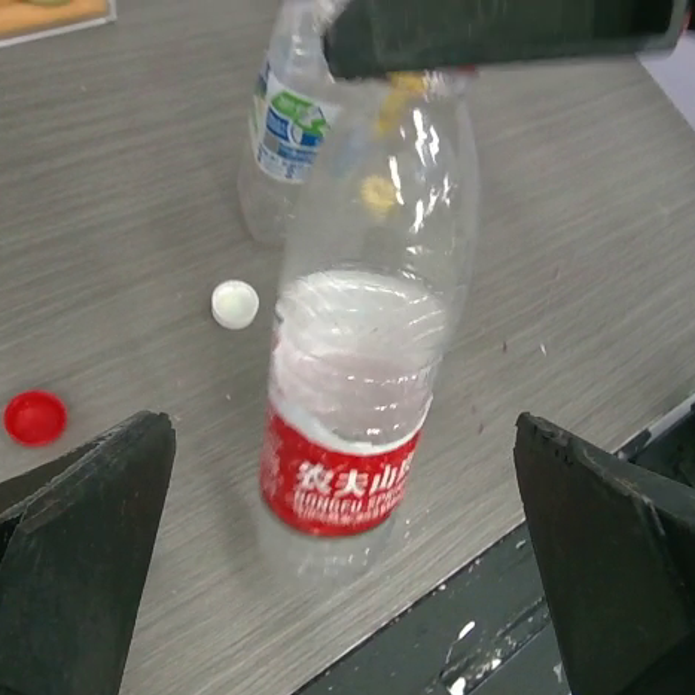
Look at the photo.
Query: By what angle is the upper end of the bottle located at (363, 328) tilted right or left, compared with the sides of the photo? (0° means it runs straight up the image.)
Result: 12 degrees right.
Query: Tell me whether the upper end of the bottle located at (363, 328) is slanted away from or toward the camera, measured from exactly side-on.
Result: Toward the camera.
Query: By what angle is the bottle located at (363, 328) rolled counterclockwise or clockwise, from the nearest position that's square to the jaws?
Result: 11 degrees clockwise.
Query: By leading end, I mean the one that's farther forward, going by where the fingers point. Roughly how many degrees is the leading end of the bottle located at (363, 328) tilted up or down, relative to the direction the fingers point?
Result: 68 degrees up.
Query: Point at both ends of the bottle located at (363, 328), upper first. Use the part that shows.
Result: (418, 66) and (311, 578)
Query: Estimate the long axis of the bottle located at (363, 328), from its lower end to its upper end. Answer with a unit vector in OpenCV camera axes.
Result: [0.17, -0.88, -0.45]
